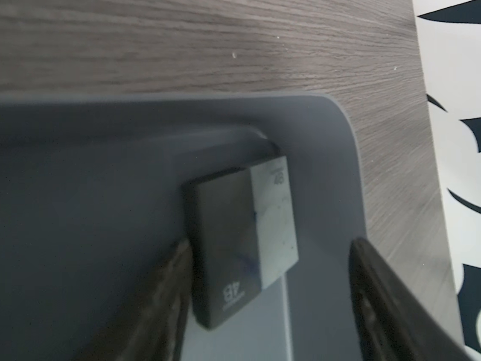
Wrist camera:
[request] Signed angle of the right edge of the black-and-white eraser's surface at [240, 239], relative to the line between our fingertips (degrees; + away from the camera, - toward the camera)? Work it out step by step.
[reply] Normal (right, down, forward): [0.65, 0.06, -0.76]
Line between the fingertips: [1.00, 0.01, -0.08]
Result: 45
